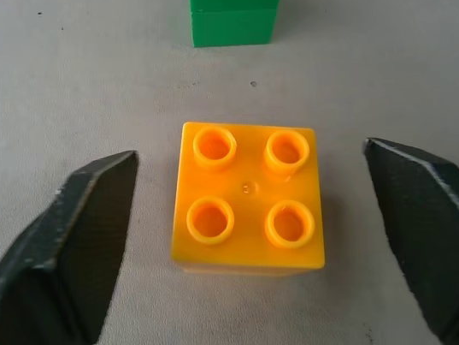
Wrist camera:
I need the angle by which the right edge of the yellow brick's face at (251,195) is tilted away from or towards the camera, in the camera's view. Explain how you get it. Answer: Normal (right, down, forward): (0.03, -0.32, -0.95)
Result: Away from the camera by 6°
